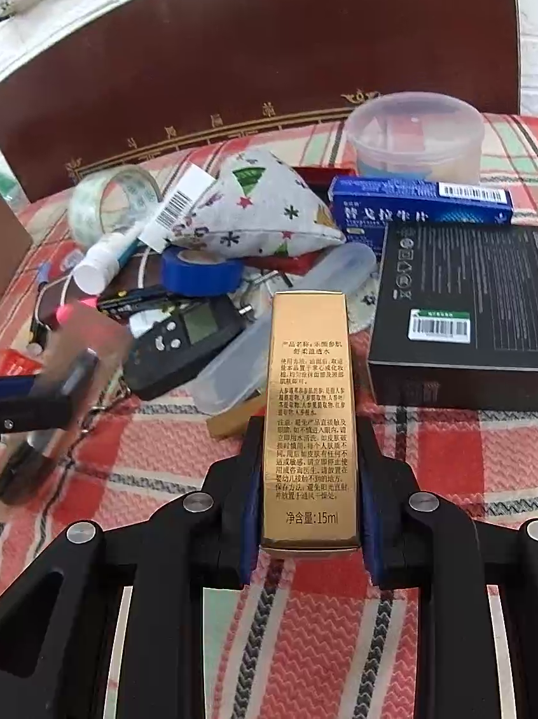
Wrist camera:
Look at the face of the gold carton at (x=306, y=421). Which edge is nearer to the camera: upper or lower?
the lower edge
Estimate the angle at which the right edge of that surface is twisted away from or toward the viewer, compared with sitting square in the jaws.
6 deg toward the viewer
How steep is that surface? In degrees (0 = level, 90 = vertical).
7 deg
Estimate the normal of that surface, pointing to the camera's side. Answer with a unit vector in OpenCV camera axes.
(-0.18, -0.55, -0.82)
